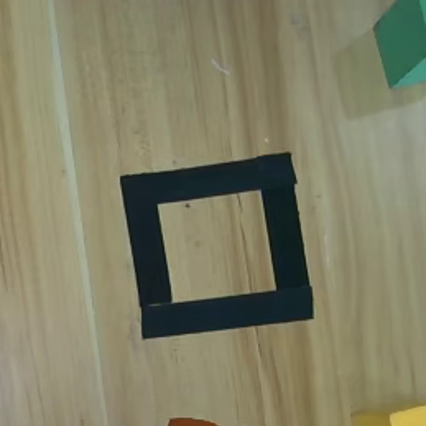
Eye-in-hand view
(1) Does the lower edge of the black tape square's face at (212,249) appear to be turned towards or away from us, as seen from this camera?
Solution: towards us
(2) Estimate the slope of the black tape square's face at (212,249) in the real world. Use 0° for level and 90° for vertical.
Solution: 0°
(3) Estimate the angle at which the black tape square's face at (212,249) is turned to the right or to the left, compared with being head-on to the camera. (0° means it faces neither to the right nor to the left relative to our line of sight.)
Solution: 16° to the right
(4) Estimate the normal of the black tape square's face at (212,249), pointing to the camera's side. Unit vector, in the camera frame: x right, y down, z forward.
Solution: [0.26, -0.29, -0.92]
